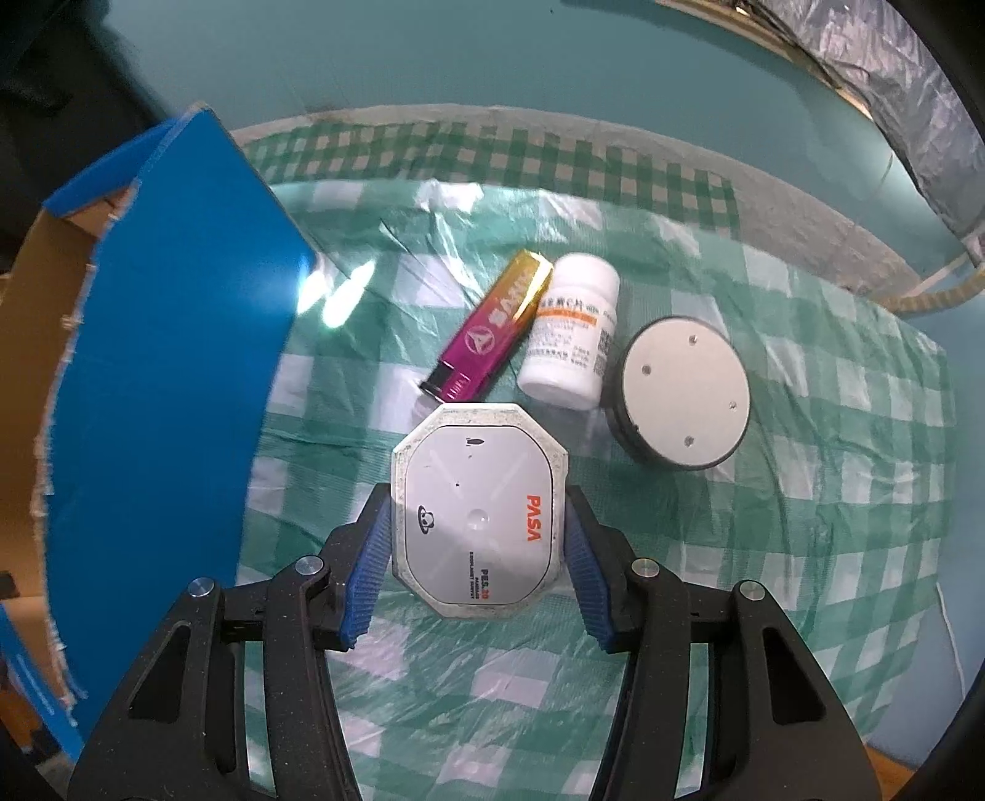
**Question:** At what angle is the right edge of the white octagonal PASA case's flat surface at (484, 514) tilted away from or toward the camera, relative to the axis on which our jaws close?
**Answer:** Toward by 3 deg

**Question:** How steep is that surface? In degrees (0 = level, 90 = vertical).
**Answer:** 1 deg

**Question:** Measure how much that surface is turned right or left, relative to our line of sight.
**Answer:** Left by 2 deg

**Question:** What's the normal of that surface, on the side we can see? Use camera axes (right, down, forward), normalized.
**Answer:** x=-0.02, y=-0.22, z=-0.98

